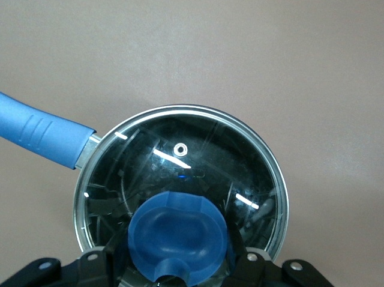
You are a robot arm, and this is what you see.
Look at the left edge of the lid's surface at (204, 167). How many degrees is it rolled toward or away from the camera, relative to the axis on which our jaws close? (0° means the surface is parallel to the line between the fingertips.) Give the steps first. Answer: Normal (right, down, forward): [-0.01, -0.01, -1.00]
Line between the fingertips: [1.00, -0.02, -0.01]
Result: 0 degrees
